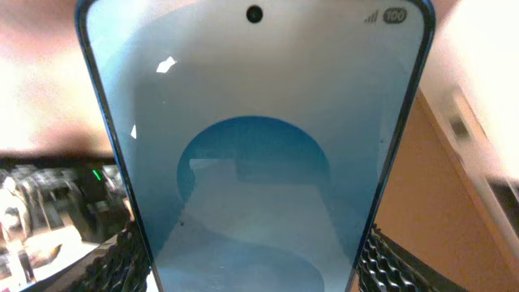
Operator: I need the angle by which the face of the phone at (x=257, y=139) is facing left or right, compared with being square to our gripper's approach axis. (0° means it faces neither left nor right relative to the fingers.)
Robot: 0°
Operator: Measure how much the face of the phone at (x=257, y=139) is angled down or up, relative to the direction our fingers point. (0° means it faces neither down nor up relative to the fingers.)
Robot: down by 2°
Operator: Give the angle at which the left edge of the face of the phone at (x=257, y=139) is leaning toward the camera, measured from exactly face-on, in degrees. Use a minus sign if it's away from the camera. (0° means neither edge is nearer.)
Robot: -1
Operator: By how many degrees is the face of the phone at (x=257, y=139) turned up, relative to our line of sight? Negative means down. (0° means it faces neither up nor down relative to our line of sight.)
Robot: -27
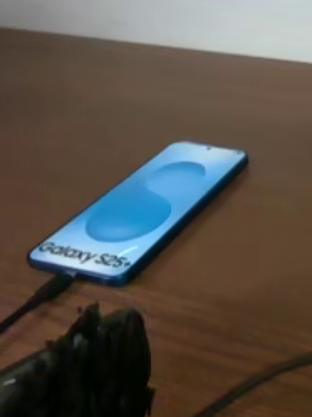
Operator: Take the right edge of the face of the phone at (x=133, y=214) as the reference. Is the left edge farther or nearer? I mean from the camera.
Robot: farther
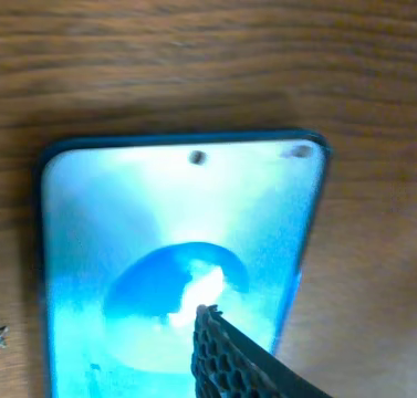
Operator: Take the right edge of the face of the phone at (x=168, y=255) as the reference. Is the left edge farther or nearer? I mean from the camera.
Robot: nearer
